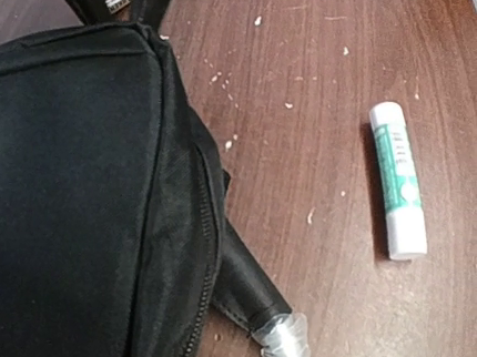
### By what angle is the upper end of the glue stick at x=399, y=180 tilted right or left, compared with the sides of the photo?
10 deg left

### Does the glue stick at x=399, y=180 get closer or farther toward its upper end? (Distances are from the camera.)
Farther

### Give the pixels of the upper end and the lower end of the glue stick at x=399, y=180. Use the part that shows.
x=382, y=102 and x=409, y=259

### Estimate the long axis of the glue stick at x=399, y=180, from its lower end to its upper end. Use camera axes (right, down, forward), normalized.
[-0.02, -0.92, 0.39]

